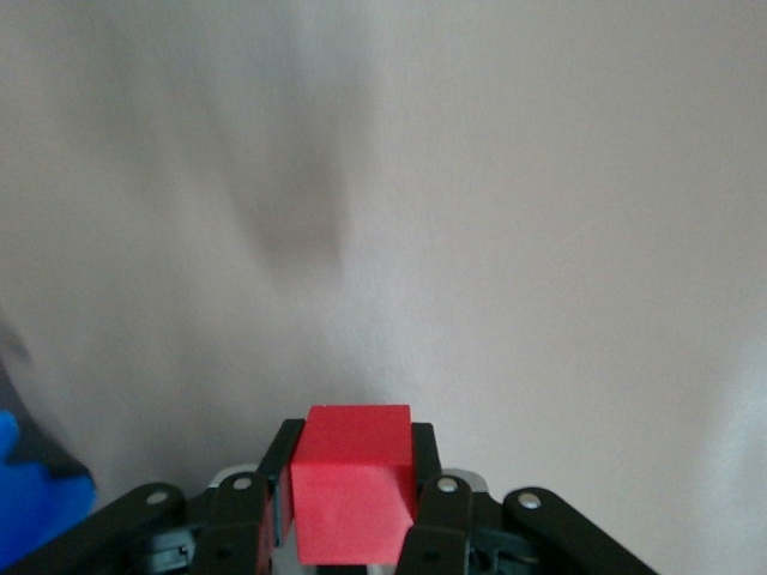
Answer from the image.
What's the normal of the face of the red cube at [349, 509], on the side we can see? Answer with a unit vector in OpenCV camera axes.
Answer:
(-0.01, 0.17, -0.99)
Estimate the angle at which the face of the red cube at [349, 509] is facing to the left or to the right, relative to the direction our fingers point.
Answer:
0°
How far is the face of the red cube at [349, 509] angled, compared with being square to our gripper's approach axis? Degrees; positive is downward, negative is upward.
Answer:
5
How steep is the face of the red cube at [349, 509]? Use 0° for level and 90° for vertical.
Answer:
15°
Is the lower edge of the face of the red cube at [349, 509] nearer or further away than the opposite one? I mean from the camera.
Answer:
further away
